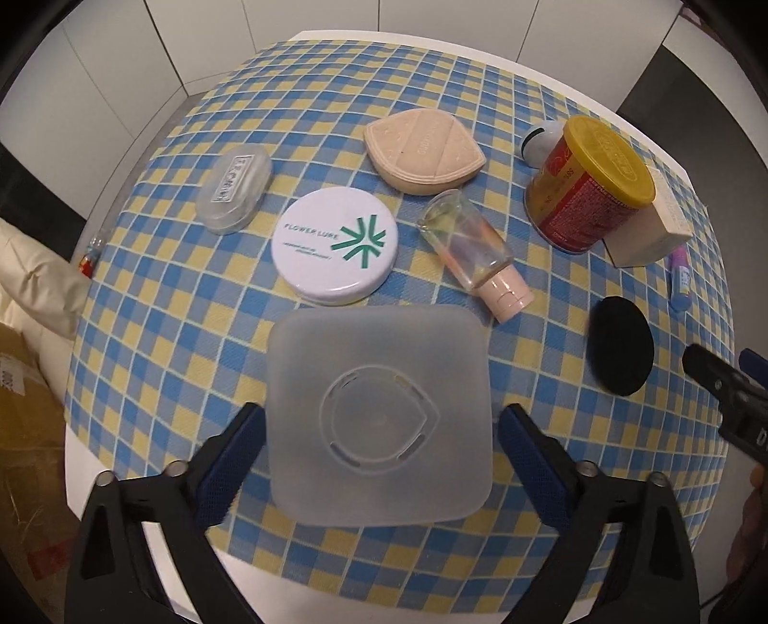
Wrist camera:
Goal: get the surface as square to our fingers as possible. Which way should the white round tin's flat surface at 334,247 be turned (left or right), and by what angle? 0 deg
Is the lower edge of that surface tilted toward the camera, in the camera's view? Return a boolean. true
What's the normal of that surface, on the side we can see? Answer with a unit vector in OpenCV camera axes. x=0.03, y=-0.25, z=-0.97
